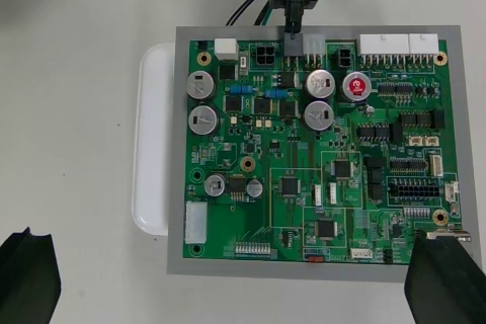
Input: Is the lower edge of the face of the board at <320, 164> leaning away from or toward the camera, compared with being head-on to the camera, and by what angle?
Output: Away from the camera by 6 deg.
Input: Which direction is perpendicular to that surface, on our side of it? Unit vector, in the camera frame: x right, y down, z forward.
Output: (-0.06, 0.10, -0.99)
